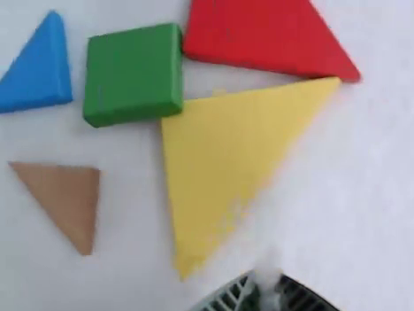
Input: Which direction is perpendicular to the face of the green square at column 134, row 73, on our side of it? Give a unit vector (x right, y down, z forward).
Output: x=-0.35, y=-0.28, z=-0.89
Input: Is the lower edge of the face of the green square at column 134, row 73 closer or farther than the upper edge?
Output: Closer.
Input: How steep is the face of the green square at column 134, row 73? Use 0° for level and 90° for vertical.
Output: 12 degrees.
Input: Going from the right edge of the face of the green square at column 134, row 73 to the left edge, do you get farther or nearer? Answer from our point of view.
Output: Farther.
